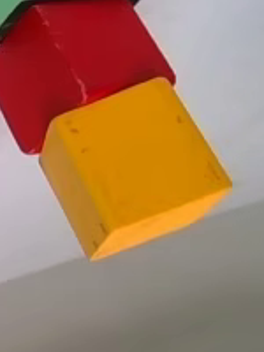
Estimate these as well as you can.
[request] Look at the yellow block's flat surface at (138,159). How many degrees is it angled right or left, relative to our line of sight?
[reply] 15 degrees right
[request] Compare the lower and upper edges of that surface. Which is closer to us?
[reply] the lower edge
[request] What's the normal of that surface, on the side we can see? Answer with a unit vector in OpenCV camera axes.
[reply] x=0.23, y=-0.34, z=-0.91
